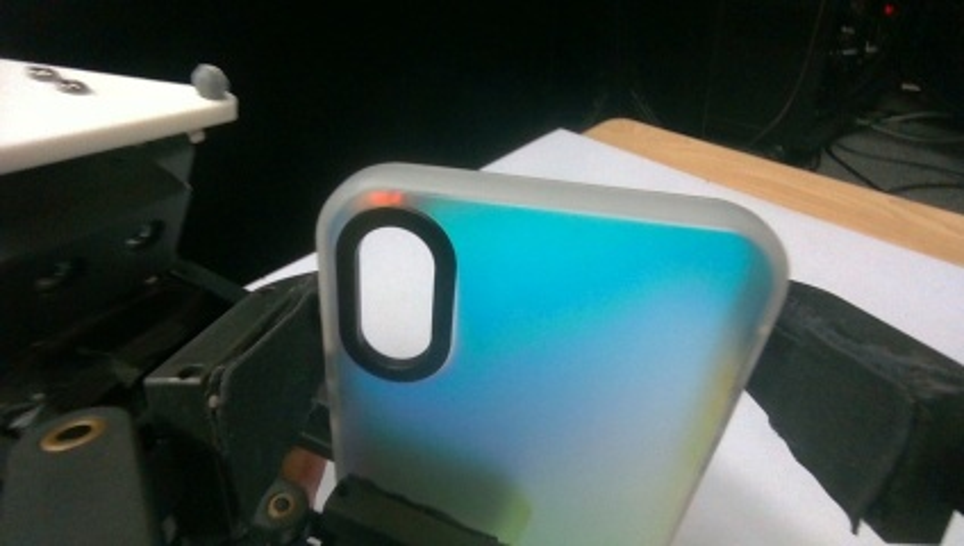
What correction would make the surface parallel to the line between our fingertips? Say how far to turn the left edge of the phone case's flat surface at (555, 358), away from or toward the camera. turn it 5° toward the camera
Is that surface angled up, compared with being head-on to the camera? no
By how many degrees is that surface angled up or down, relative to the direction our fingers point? 7° down
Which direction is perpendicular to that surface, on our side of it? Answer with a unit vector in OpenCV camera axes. [-0.08, 0.42, -0.90]
